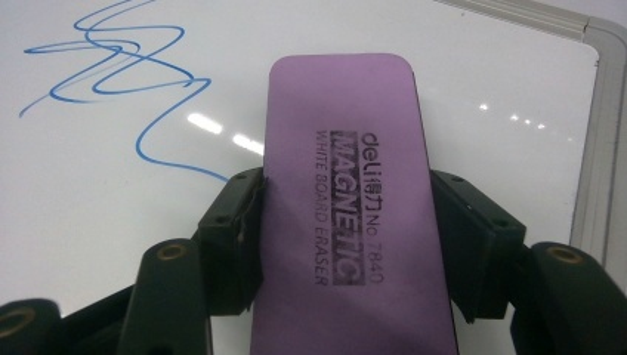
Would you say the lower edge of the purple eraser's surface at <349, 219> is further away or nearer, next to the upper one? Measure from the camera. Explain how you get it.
Normal (right, down, forward): [-0.06, -0.39, -0.92]
Result: nearer
